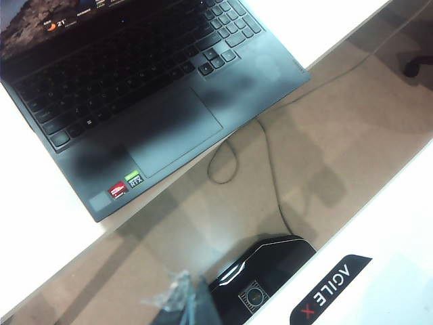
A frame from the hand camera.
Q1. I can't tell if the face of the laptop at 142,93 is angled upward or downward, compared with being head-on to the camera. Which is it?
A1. up

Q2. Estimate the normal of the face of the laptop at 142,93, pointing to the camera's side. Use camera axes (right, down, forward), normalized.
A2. [0.11, -0.31, -0.94]

